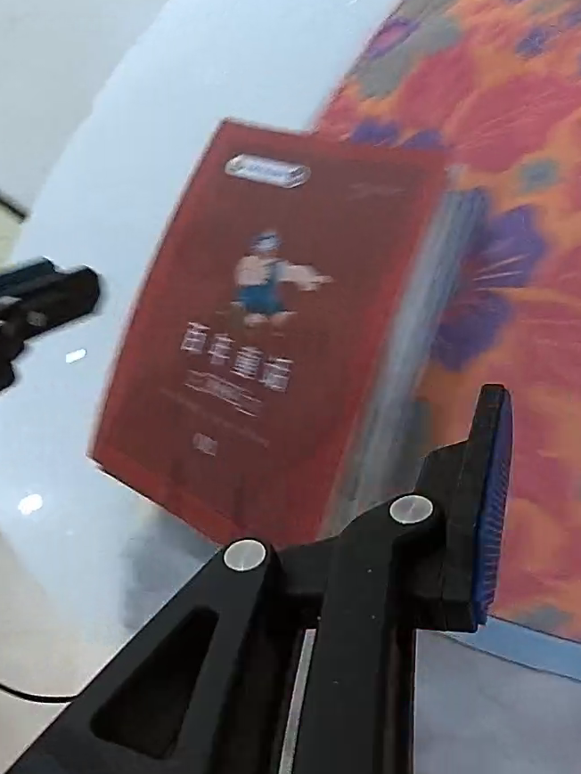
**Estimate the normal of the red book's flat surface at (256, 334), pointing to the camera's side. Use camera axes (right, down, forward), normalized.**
(-0.49, -0.18, -0.86)

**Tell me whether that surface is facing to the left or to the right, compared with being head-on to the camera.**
left

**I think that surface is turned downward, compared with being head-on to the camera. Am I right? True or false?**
false

